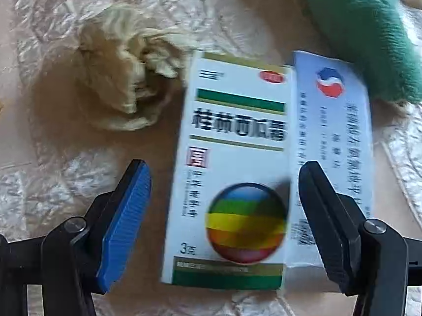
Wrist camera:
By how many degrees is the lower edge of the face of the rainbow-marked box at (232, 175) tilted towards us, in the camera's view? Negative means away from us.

6

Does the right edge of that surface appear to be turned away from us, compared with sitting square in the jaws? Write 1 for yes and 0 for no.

1

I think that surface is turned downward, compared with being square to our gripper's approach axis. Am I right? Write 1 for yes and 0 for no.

0

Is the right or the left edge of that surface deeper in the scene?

right

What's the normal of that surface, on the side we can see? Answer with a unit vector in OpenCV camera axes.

x=0.15, y=-0.16, z=-0.98

